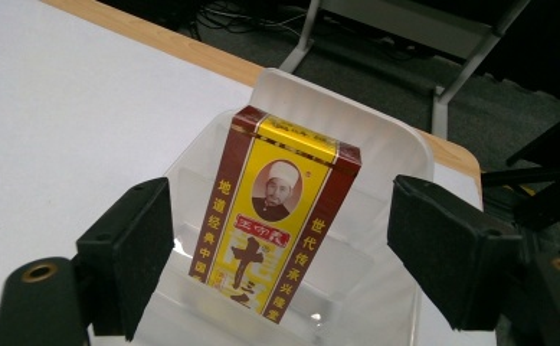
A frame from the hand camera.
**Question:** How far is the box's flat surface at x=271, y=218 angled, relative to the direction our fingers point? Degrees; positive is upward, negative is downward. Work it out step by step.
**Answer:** Normal (right, down, forward): x=-0.18, y=0.37, z=-0.91
Fingers: x=-0.08, y=-0.31, z=0.95
Result: -5

